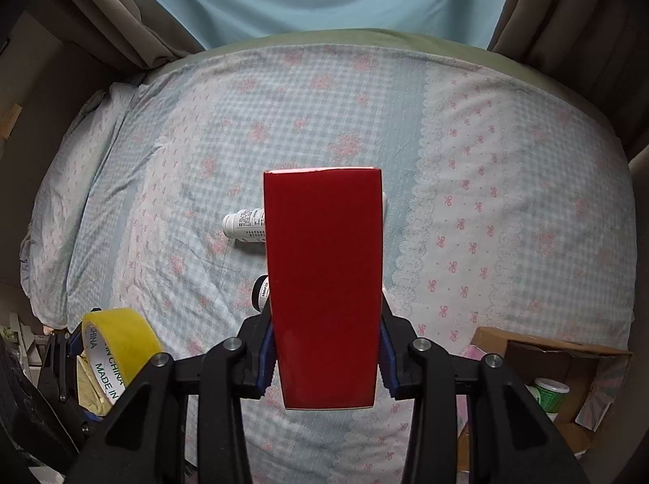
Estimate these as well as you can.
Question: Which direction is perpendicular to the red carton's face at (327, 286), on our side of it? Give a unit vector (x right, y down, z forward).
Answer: [-0.03, 0.14, -0.99]

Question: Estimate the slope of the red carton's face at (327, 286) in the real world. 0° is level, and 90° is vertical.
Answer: 21°

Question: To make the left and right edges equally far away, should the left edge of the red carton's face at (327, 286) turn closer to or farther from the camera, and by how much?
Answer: Turn it 1° closer to the camera

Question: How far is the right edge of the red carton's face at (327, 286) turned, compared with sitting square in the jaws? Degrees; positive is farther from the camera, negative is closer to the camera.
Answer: -2

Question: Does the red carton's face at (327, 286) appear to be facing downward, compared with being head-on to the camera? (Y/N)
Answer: Y

